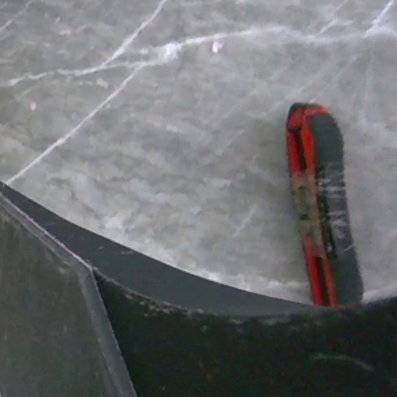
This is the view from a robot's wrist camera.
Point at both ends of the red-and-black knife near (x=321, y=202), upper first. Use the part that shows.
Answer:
(x=309, y=102) and (x=335, y=306)
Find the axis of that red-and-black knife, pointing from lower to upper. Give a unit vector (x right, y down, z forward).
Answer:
x=-0.05, y=-1.00, z=0.00
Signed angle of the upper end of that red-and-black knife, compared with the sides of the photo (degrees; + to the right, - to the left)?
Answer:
-7
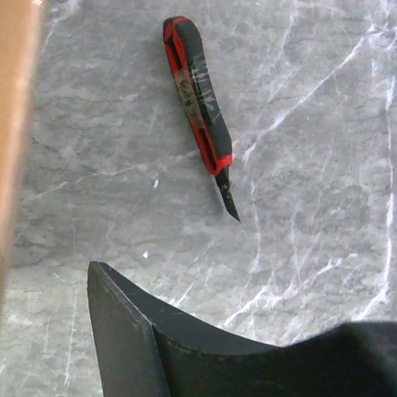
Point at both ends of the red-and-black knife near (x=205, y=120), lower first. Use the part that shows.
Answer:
(x=237, y=220) and (x=171, y=17)
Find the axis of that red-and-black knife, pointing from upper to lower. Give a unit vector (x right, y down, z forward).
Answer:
x=0.29, y=0.94, z=0.18
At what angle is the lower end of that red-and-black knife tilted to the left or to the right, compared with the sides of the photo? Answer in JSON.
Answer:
{"direction": "right", "degrees": 18}
